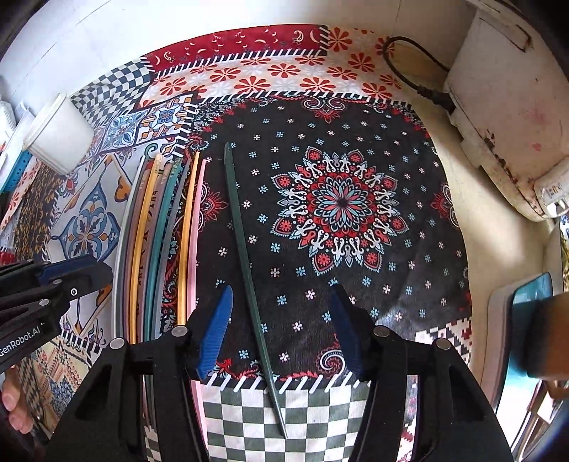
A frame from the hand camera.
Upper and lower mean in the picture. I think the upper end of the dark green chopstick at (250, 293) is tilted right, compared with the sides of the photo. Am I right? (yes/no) No.
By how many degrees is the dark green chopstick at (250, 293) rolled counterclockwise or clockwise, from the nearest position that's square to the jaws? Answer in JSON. {"direction": "counterclockwise", "degrees": 14}
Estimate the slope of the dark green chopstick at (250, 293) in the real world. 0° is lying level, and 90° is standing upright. 0°.
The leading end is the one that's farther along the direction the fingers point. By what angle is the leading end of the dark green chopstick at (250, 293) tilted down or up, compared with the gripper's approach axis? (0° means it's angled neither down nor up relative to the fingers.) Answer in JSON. {"direction": "up", "degrees": 57}
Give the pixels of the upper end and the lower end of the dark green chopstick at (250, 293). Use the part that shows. (226, 143) and (286, 438)
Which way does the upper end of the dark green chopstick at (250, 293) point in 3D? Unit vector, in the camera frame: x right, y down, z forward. [-0.22, -0.93, 0.31]
